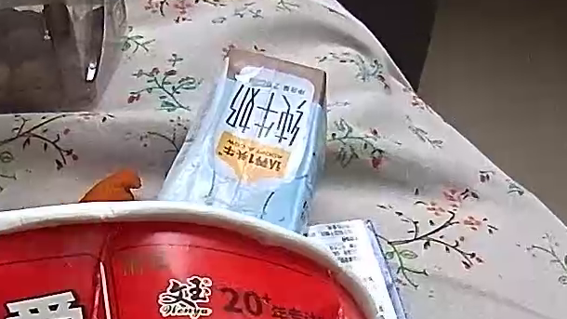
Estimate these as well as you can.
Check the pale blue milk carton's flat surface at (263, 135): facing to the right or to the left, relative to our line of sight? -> To the right
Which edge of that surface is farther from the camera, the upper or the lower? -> The upper edge
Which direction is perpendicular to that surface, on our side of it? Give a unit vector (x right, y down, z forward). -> x=0.23, y=-0.71, z=-0.67
